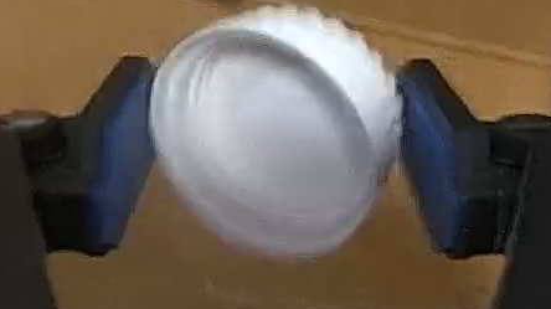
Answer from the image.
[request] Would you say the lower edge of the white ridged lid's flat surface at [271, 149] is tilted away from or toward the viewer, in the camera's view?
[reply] Away.
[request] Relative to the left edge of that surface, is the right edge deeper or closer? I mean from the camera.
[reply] Closer.
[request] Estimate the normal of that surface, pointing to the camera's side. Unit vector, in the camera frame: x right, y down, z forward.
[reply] x=-0.32, y=0.28, z=-0.91
